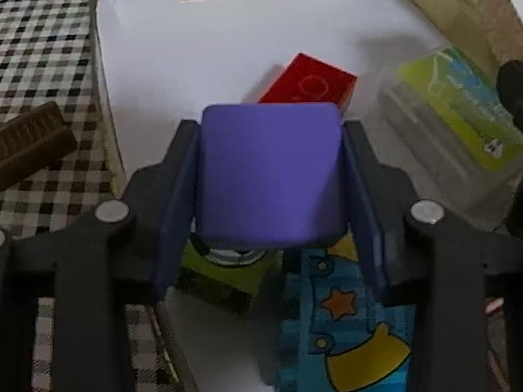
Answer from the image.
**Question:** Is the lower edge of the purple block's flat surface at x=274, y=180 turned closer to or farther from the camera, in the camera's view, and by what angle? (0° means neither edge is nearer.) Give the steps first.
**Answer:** Normal (right, down, forward): x=0.02, y=-0.20, z=-0.98
Result: closer by 13 degrees

